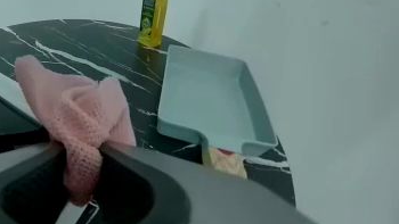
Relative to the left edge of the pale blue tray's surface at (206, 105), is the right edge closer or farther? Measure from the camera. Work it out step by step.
Normal (right, down, forward): [0.36, -0.63, -0.68]
Result: Farther.
